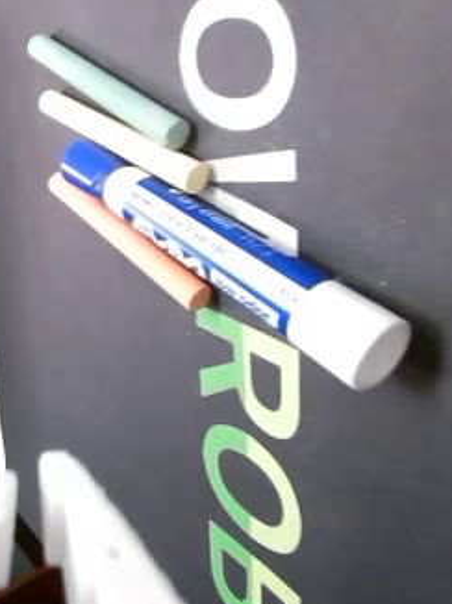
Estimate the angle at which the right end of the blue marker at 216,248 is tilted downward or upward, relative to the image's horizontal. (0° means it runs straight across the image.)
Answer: 33° down
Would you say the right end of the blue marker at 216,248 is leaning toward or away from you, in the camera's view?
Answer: toward
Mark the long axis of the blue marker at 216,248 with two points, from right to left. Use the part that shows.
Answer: 394,367 and 67,150
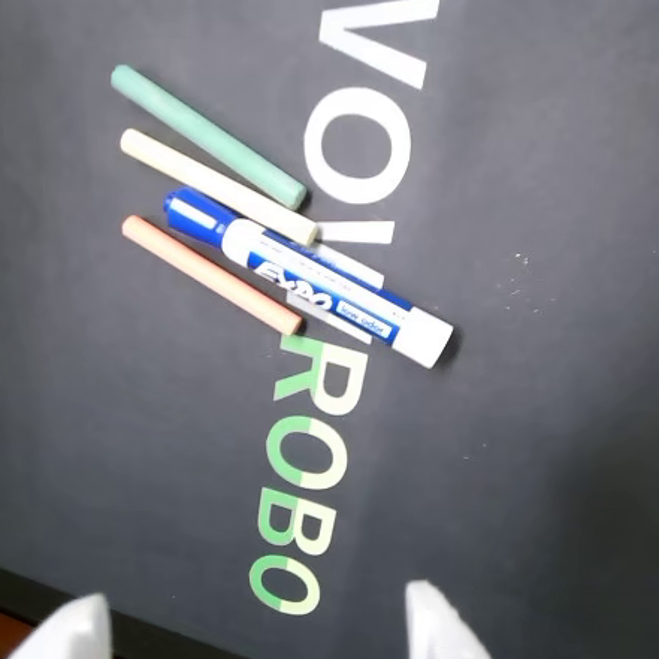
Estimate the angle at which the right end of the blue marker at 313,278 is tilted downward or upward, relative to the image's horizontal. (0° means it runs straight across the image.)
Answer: 29° down
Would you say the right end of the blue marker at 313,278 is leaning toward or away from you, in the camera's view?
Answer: toward
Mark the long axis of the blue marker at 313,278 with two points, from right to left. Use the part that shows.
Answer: 443,348 and 167,198
